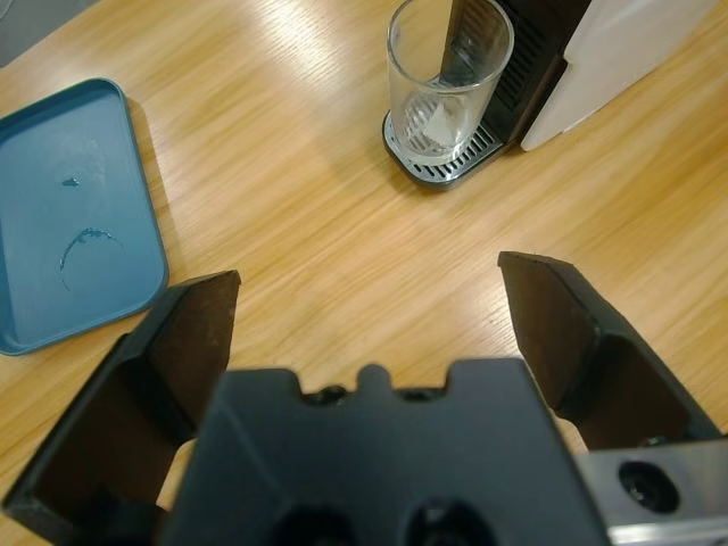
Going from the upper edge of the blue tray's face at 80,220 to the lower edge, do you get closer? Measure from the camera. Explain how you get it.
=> Normal (right, down, forward): x=-0.07, y=-0.23, z=-0.97
Result: yes
